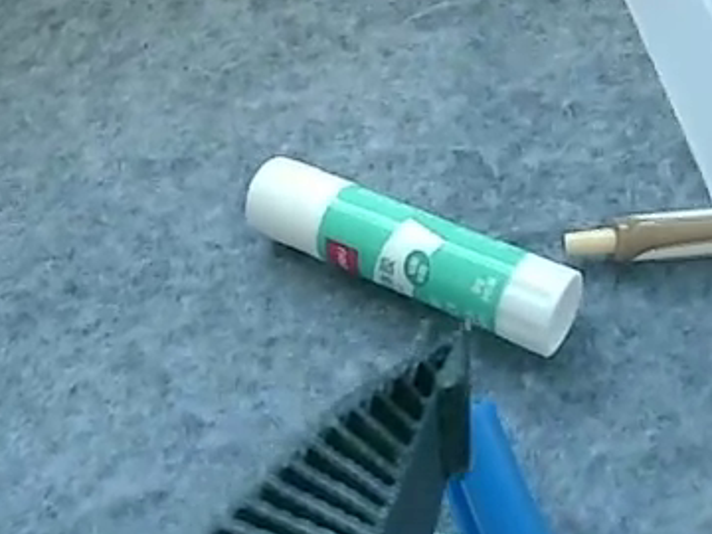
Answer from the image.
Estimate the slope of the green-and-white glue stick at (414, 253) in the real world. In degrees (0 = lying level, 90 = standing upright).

2 degrees.

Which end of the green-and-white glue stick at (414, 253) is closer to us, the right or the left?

Right.

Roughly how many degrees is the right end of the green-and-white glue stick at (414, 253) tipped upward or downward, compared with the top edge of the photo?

22 degrees down.

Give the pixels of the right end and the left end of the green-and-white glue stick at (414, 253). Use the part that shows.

(574, 319) and (250, 185)

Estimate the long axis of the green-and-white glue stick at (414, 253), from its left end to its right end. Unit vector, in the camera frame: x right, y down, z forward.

(0.81, 0.36, -0.47)

